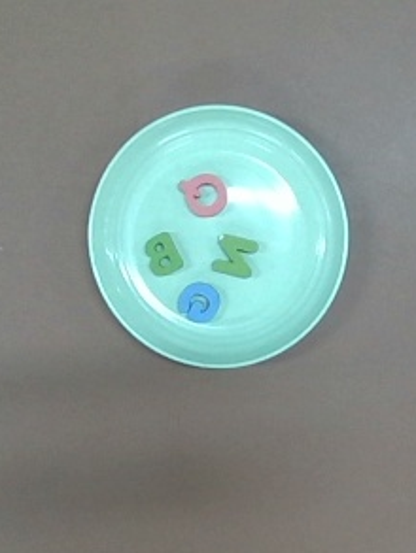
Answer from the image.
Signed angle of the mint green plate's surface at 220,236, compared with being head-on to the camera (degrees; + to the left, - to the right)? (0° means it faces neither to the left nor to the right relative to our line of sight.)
4

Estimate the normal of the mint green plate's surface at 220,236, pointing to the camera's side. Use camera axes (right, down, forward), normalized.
x=-0.09, y=0.04, z=-0.99

